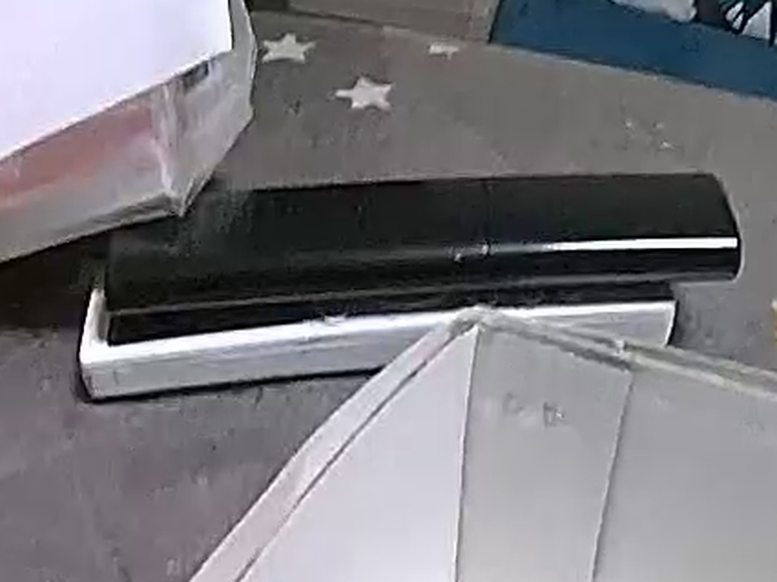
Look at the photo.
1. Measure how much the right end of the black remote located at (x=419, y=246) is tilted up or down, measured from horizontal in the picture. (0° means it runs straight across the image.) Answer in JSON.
{"direction": "up", "degrees": 5}
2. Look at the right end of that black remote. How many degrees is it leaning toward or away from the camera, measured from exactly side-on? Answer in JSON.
{"direction": "away", "degrees": 4}
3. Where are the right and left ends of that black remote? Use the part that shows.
(x=741, y=229) and (x=103, y=281)
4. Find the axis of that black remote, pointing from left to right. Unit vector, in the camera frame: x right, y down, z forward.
[1.00, -0.06, 0.04]
